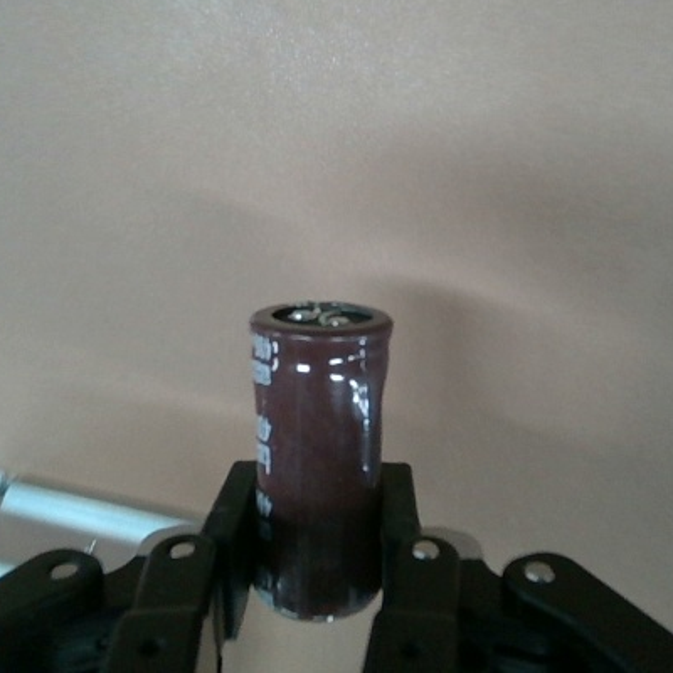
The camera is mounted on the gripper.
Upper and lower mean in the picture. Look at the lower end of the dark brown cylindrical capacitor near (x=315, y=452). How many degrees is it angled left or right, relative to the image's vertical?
1 degree left
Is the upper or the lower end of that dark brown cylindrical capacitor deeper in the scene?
the lower end
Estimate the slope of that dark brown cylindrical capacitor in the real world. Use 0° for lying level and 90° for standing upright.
4 degrees
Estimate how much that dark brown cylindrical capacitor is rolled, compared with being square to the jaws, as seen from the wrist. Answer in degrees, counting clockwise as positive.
3
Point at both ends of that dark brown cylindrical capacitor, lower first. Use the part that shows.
(x=311, y=620) and (x=319, y=301)
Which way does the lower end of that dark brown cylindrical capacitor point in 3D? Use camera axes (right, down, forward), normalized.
x=-0.03, y=0.97, z=0.26
